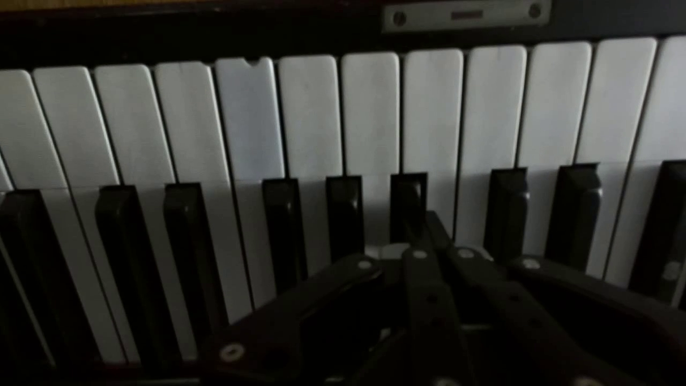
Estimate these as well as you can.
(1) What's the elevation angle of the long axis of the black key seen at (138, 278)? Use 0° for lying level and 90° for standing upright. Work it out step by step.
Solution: Ends: lower (167, 371); upper (109, 186)
Axis, upper to lower (right, down, forward): [0.07, 0.92, 0.37]
Up: [-0.01, 0.37, -0.93]
Result: 0°
